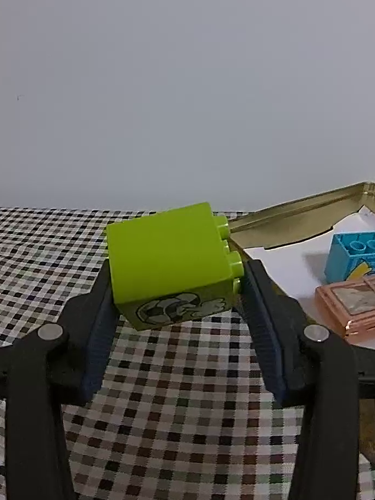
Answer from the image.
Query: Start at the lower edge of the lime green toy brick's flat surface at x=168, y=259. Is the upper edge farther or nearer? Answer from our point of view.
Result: farther
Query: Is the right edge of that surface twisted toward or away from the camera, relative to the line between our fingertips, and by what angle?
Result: 5° toward the camera
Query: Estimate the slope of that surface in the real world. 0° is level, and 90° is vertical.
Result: 30°
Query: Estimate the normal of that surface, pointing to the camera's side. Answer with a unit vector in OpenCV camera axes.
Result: (-0.07, -0.41, -0.91)
